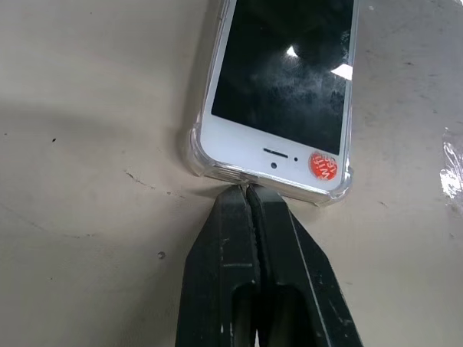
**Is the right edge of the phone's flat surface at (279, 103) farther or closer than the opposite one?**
Farther.

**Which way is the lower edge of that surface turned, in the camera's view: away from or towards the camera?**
Towards the camera.

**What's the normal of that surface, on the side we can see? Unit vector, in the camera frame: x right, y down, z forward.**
x=0.35, y=-0.25, z=-0.90

